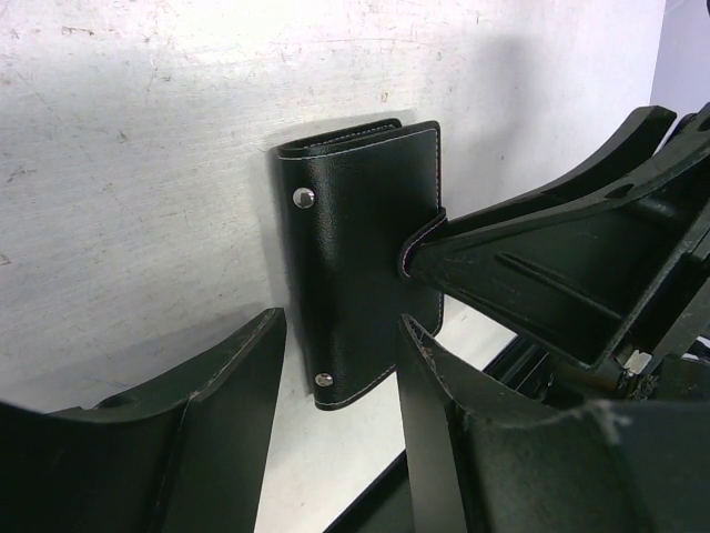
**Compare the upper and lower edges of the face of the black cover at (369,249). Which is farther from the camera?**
lower

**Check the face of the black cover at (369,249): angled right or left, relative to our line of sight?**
right

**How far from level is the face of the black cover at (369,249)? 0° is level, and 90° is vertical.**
3°

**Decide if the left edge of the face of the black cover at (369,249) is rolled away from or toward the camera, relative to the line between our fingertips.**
toward

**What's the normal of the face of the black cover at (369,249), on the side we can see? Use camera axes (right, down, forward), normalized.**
[0.69, 0.22, -0.69]

